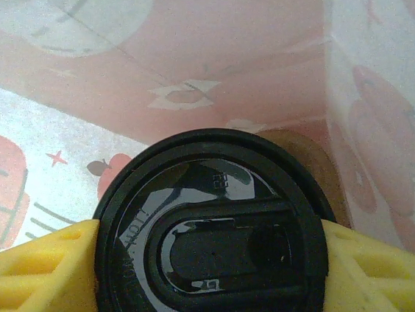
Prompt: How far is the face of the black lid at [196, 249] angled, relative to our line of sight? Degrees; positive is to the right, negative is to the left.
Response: -9

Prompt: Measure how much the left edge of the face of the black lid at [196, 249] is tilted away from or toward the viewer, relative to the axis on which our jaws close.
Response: 7 degrees away

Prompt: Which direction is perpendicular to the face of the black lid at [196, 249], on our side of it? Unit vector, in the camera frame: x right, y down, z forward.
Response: x=-0.12, y=-0.33, z=-0.94

